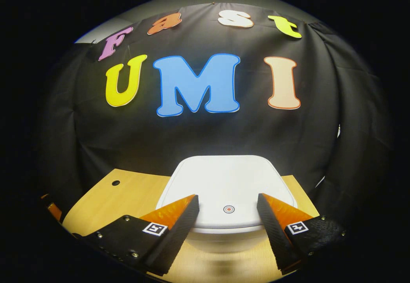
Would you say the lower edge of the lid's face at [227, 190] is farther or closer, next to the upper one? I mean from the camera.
closer
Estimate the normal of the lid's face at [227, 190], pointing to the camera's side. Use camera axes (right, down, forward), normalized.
x=-0.04, y=-0.93, z=-0.37
